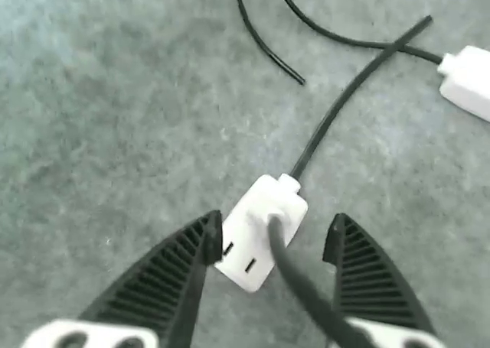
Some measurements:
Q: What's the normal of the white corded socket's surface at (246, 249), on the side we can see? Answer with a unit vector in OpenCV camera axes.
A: x=0.08, y=-0.24, z=-0.97
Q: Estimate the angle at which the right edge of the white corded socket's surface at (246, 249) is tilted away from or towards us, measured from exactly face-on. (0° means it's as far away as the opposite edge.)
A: Away by 5°.
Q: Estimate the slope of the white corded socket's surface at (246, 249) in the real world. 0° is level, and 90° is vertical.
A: 1°.
